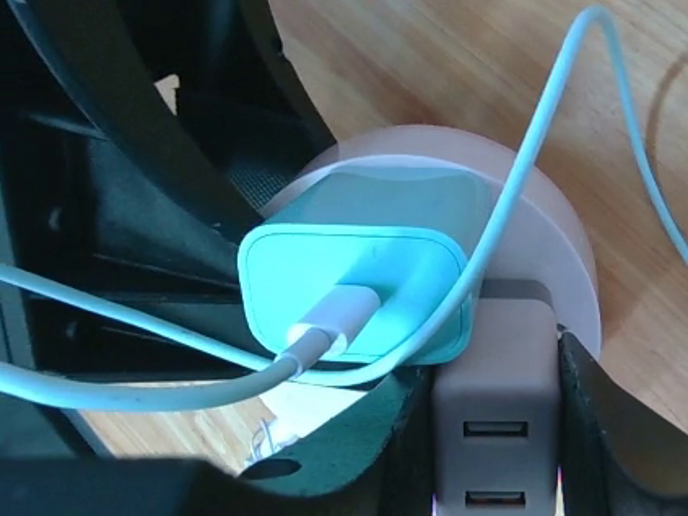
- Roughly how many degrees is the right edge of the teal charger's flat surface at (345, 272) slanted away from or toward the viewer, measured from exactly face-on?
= 20° toward
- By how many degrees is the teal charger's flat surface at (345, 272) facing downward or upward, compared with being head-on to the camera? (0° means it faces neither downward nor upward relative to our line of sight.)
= 23° down
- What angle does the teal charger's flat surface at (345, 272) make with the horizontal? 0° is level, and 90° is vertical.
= 22°
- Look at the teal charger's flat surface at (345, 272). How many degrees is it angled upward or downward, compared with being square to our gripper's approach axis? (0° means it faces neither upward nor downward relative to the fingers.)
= 28° up
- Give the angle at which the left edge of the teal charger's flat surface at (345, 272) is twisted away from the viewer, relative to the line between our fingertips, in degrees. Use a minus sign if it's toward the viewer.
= 5
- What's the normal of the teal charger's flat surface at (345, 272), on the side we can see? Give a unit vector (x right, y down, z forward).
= x=-0.32, y=0.34, z=-0.88
